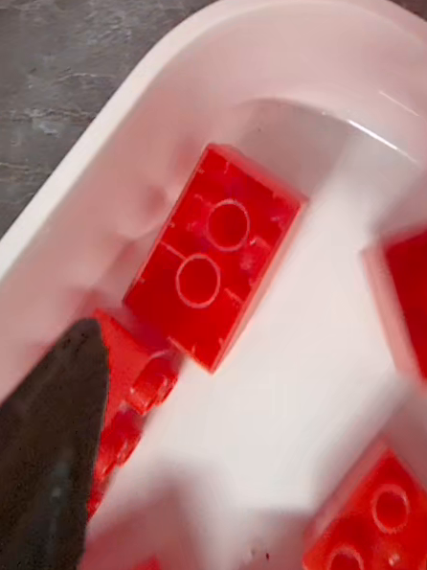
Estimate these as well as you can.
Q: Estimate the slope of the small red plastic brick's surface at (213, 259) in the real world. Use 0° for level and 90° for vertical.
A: 2°
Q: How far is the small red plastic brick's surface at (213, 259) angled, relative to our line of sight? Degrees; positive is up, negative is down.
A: 2
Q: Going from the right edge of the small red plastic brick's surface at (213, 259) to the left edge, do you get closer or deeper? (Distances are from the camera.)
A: deeper
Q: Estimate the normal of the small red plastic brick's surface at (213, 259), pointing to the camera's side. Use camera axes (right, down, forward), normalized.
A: (-0.17, -0.01, -0.98)
